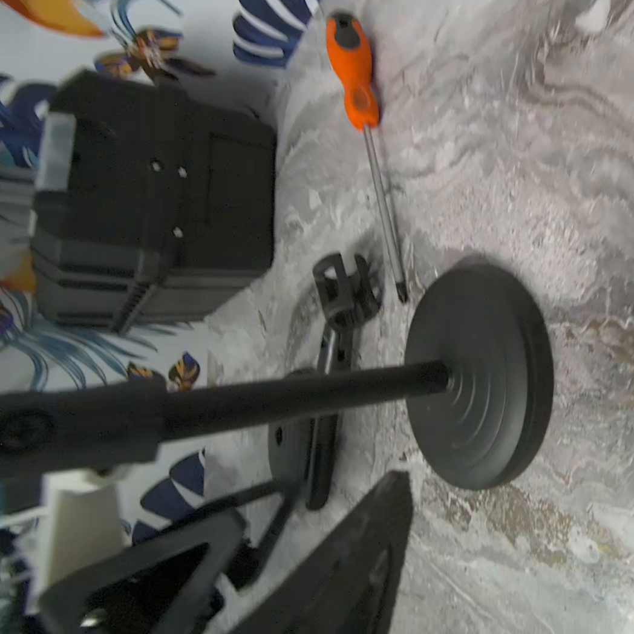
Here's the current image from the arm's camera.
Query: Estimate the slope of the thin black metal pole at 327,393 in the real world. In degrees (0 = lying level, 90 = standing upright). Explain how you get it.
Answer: Ends: right 449,373; left 162,420
Axis, left to right (right, down, forward): (0.89, 0.02, 0.45)
Up: (-0.94, -0.03, -0.33)
Result: 82 degrees.
